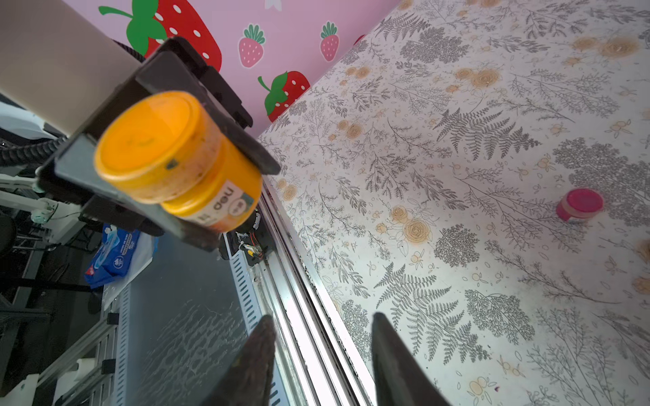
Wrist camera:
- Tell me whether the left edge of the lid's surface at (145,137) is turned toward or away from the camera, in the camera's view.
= Away from the camera.
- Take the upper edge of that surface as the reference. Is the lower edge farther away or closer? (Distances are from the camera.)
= Closer.
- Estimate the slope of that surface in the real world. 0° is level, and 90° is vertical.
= 15°.
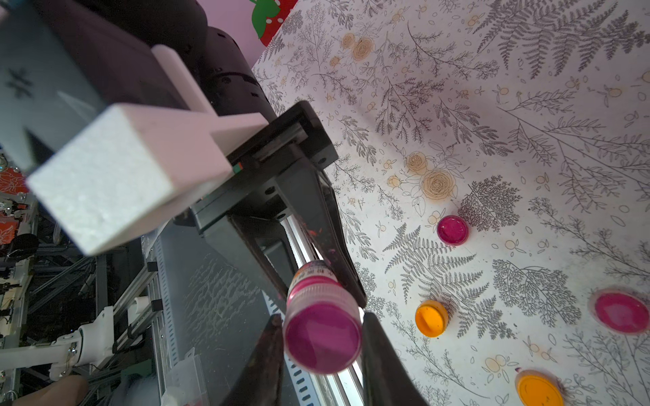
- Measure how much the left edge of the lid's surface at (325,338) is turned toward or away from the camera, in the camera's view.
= 4° away from the camera.
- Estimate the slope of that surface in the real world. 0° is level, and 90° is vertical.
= 31°.
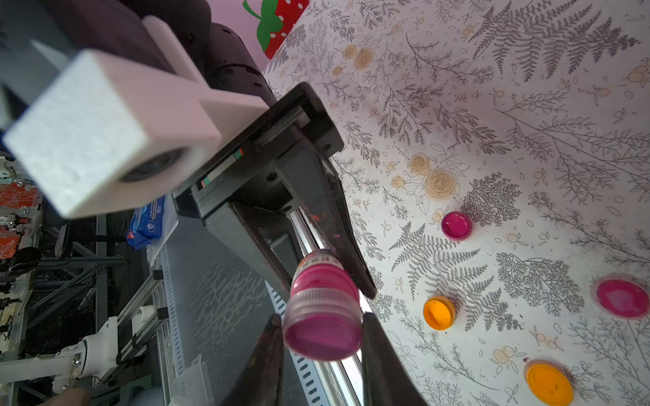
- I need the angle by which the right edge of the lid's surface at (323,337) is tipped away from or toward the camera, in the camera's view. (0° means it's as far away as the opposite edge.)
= 1° toward the camera.
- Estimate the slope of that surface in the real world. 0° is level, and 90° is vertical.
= 42°.
